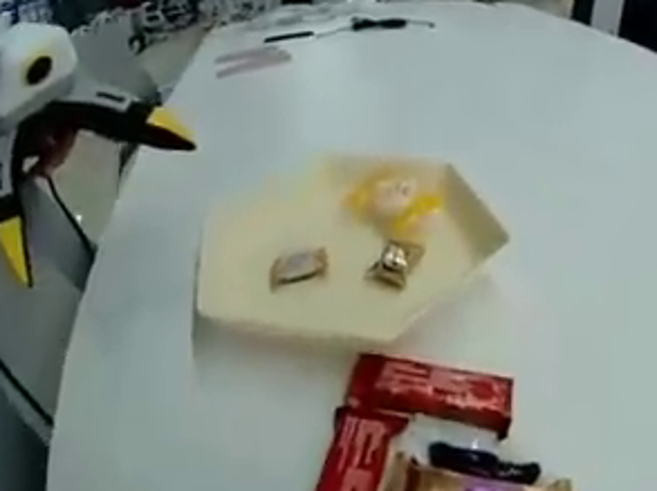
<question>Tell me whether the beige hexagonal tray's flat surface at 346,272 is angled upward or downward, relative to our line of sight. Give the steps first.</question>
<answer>Normal (right, down, forward): x=-0.15, y=-0.80, z=-0.58
Result: up</answer>
